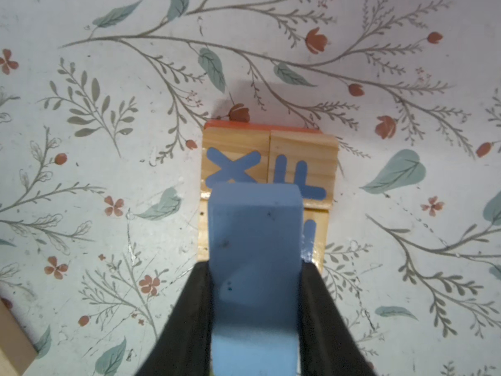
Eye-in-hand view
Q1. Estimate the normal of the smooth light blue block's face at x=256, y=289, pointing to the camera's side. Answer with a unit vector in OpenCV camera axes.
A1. (-0.04, 0.41, -0.91)

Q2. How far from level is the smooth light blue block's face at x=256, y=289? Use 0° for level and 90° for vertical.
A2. 2°

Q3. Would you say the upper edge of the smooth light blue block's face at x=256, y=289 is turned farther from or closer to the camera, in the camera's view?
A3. closer

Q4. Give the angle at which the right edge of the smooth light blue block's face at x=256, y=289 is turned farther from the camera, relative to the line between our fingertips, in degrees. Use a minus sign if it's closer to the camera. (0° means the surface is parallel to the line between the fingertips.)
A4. -2

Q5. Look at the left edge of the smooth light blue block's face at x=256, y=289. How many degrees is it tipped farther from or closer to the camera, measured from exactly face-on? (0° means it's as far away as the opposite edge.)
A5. 1° farther

